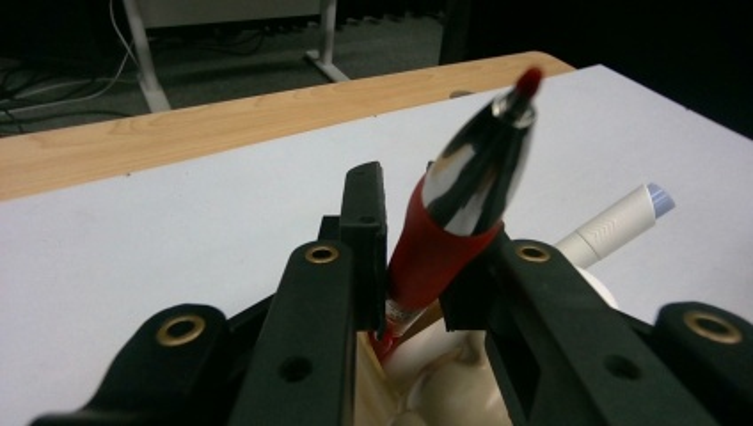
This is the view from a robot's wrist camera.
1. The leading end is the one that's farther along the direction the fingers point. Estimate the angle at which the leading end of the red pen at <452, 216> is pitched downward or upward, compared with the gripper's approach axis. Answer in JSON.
{"direction": "down", "degrees": 59}
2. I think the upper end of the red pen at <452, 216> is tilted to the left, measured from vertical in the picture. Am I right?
no
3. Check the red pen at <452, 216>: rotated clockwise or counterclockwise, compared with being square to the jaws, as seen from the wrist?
CW
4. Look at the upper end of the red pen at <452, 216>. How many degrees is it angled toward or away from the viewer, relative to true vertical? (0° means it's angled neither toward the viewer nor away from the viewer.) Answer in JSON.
{"direction": "toward", "degrees": 2}
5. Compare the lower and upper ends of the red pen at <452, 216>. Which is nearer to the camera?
the upper end
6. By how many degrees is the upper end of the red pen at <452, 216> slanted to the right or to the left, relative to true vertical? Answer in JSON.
{"direction": "right", "degrees": 5}
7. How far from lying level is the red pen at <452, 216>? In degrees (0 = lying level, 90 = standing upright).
85 degrees
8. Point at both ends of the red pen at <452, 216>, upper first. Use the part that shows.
<535, 67> and <373, 354>
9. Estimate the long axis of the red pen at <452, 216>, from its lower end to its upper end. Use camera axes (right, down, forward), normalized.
(0.22, -0.64, -0.73)
